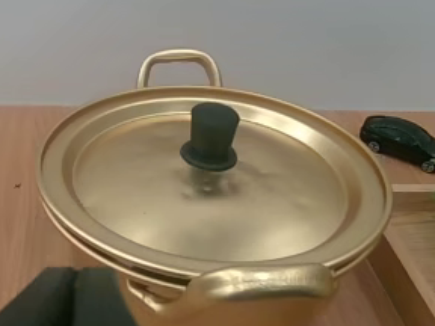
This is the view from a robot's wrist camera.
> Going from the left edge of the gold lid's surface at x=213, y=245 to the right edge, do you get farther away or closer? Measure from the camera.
farther away
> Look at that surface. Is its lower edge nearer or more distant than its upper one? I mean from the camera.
nearer
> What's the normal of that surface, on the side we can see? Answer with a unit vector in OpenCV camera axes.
x=0.09, y=-0.86, z=-0.51
